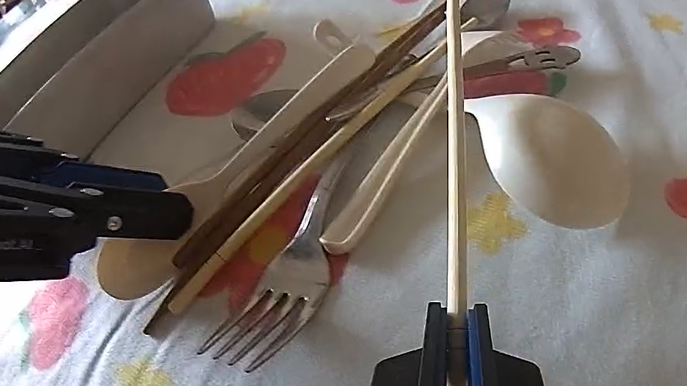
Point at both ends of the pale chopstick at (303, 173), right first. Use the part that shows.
(446, 43) and (170, 312)
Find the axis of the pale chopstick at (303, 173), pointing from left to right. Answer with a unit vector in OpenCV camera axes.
x=0.68, y=-0.68, z=0.28
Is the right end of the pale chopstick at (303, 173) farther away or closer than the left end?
farther away
